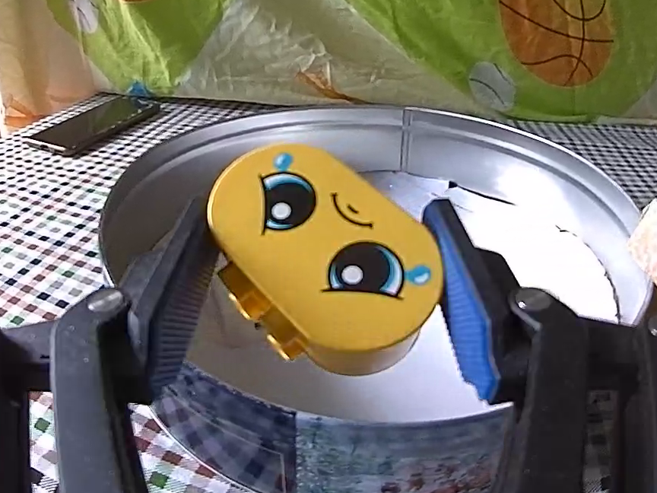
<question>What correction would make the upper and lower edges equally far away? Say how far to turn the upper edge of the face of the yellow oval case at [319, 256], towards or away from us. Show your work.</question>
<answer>Normal (right, down, forward): (-0.02, -0.41, -0.91)
Result: turn it 23° towards us</answer>
